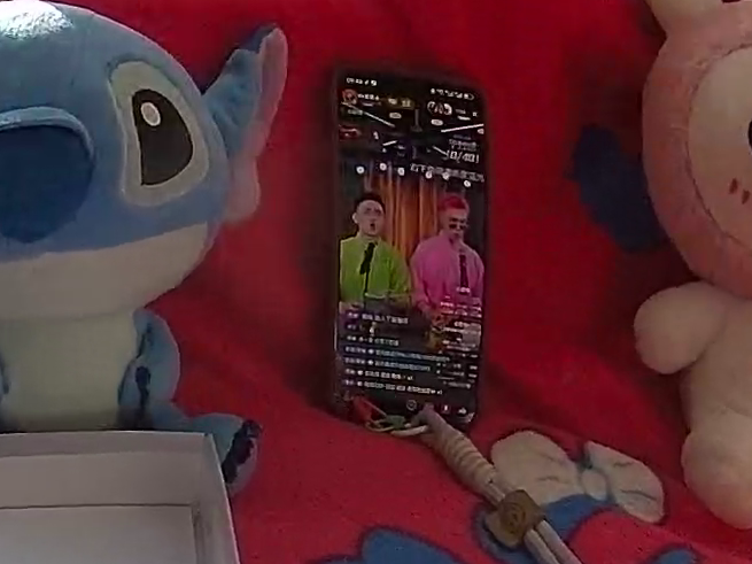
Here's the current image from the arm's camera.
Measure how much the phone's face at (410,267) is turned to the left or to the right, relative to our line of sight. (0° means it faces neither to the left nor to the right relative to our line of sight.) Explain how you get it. Normal (right, down, forward): x=0.19, y=0.02, z=-0.98
Result: Right by 13°.
